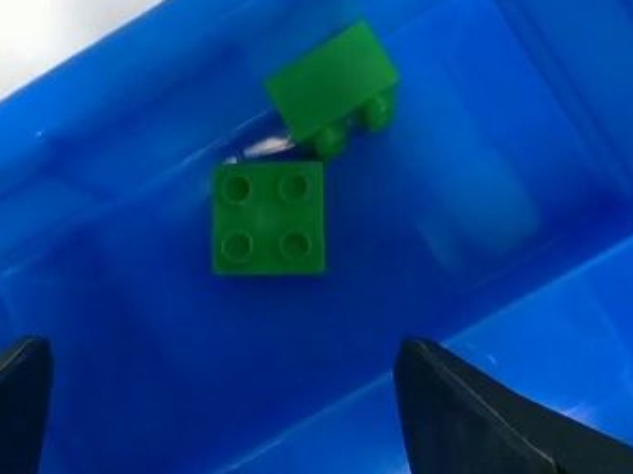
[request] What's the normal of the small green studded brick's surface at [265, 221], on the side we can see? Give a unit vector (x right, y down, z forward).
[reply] (-0.07, -0.02, -1.00)
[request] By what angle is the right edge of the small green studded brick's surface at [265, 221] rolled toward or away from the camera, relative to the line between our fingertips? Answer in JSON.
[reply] {"direction": "toward", "degrees": 11}
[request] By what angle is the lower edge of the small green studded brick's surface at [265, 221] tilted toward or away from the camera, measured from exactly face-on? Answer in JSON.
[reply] {"direction": "toward", "degrees": 2}
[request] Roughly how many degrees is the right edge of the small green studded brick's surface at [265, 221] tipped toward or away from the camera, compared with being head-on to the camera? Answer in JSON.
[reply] {"direction": "toward", "degrees": 8}
